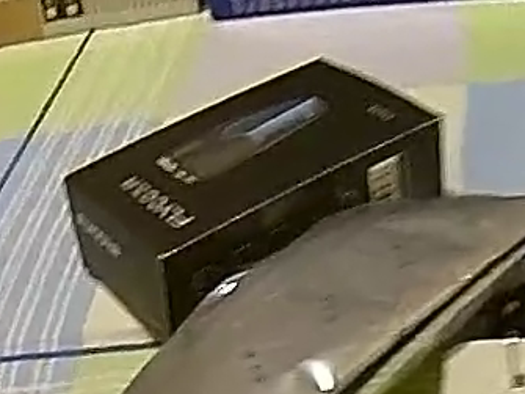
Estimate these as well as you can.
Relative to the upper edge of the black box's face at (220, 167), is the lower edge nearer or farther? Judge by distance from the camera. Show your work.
Normal (right, down, forward): x=-0.15, y=-0.83, z=-0.54
Result: nearer
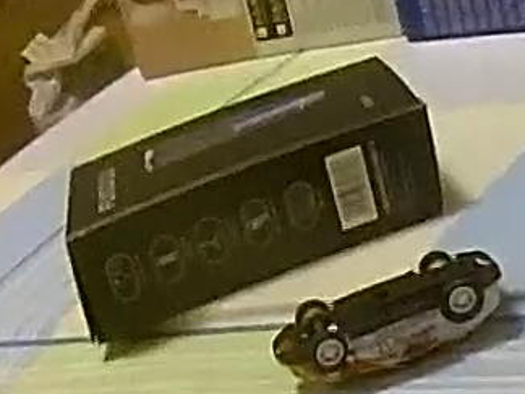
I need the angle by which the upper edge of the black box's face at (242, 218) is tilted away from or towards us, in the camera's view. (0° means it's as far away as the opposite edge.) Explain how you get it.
Normal (right, down, forward): x=0.13, y=0.31, z=-0.94
Result: towards us by 19 degrees
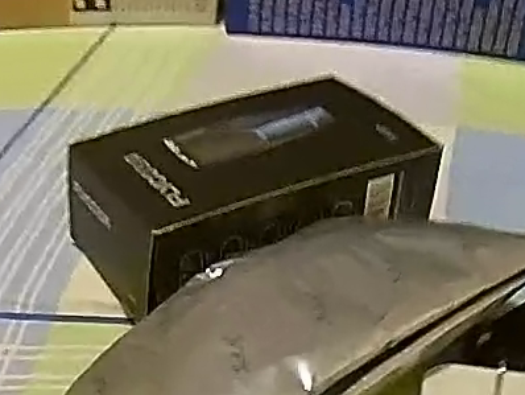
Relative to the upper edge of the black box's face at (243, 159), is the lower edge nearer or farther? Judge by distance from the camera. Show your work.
Normal (right, down, forward): x=0.03, y=-0.85, z=-0.53
Result: nearer
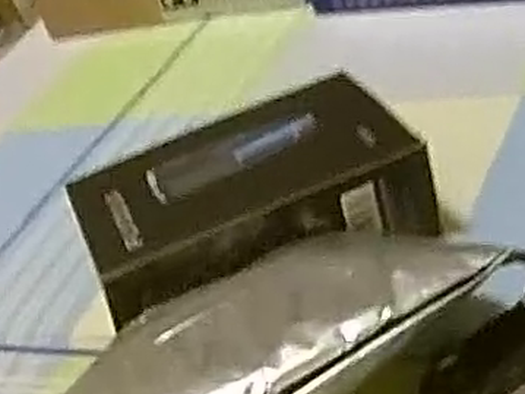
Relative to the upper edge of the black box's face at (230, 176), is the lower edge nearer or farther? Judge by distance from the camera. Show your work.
Normal (right, down, forward): x=-0.27, y=-0.81, z=-0.53
Result: nearer
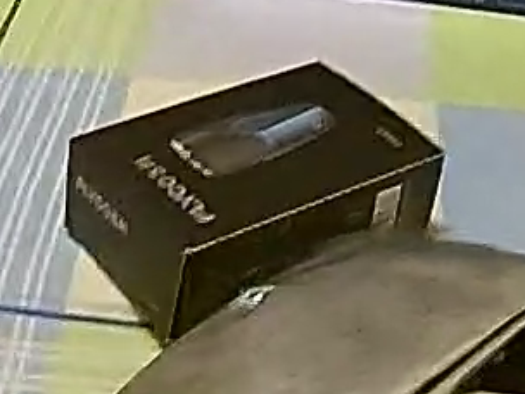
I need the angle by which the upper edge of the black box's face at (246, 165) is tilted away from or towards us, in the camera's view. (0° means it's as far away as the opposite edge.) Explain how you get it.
Normal (right, down, forward): x=0.11, y=-0.79, z=-0.60
Result: away from us by 54 degrees
